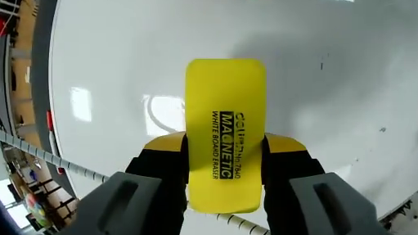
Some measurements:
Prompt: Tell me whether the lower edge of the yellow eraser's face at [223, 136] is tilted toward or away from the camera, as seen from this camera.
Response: Away

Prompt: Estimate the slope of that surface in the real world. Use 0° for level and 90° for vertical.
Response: 10°

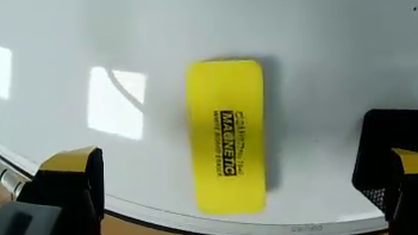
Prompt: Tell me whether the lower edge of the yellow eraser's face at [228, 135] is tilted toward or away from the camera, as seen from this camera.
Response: Away

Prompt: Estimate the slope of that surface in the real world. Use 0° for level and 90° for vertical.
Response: 1°

